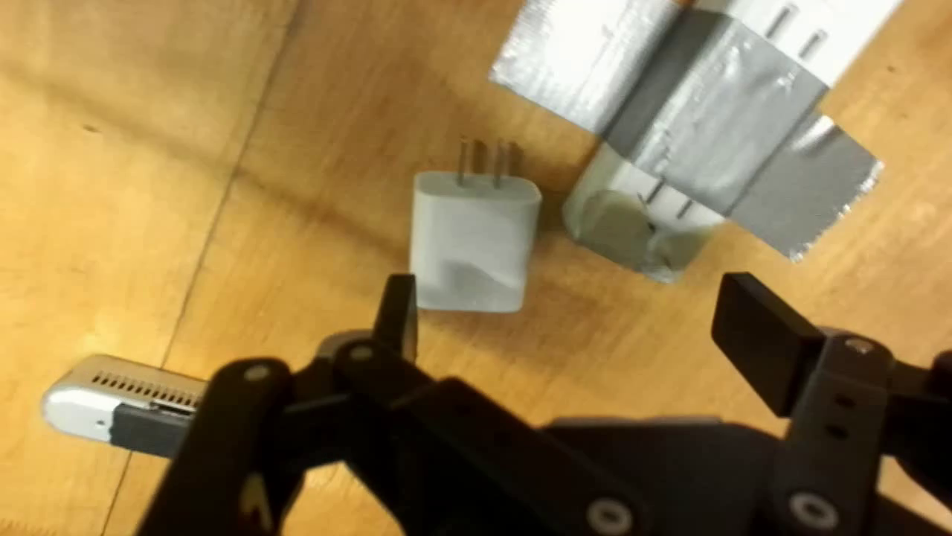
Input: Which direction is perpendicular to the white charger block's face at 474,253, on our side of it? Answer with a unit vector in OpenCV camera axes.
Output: [0.07, 0.41, -0.91]
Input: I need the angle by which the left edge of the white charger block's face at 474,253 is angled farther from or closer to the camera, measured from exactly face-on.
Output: 4° closer
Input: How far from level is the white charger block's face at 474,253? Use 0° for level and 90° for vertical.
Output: 3°
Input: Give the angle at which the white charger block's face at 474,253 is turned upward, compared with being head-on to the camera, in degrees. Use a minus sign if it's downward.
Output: -23
